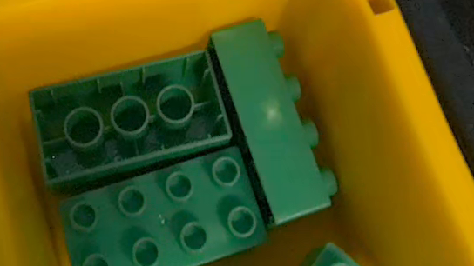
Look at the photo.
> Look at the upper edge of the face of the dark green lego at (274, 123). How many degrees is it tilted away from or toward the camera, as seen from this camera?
Away by 15°.
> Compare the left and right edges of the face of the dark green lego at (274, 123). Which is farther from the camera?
Right.
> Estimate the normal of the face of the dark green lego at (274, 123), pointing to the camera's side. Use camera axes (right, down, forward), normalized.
[0.12, -0.24, -0.96]
